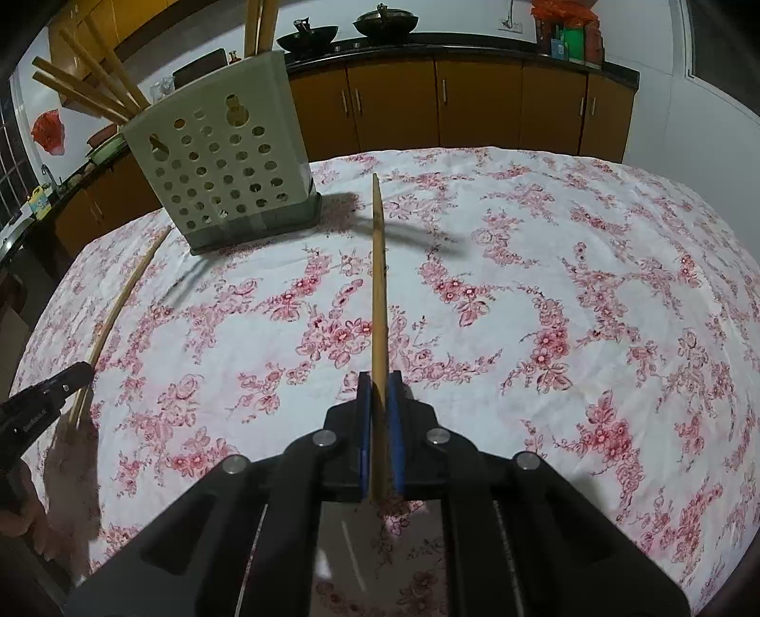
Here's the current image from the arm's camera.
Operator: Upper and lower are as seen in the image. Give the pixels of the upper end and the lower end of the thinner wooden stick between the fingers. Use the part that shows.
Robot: [378, 174] and [380, 501]
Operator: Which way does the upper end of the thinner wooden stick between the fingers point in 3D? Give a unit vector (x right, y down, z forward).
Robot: [-0.01, -0.76, 0.65]
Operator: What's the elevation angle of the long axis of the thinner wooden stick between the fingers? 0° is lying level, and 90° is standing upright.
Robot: 1°
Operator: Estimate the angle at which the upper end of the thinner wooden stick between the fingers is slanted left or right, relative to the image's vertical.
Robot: 0°
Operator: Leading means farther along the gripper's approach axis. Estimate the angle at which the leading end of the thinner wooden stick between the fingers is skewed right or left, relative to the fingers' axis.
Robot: 0°
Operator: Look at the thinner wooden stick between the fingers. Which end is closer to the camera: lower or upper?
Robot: Lower
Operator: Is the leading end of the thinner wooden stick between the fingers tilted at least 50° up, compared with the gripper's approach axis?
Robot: No
